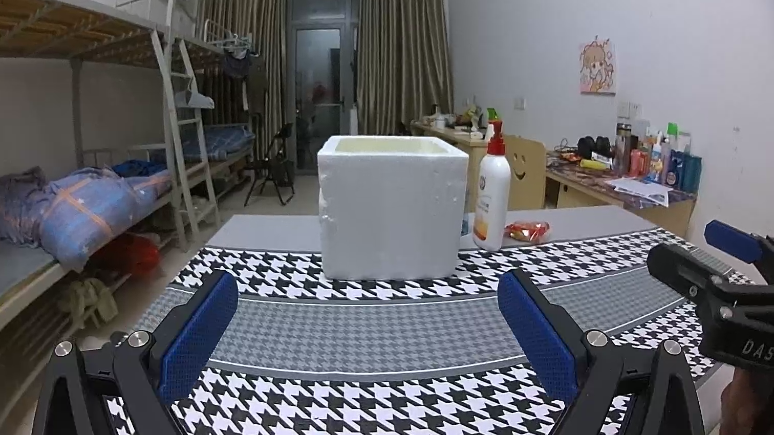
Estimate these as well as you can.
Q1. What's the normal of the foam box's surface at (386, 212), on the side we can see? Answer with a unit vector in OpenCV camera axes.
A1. x=0.08, y=0.37, z=-0.93

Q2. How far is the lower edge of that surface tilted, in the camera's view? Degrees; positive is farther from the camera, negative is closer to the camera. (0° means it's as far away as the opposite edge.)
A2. 21

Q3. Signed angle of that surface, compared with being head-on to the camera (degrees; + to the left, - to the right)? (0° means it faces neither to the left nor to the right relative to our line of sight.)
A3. -4

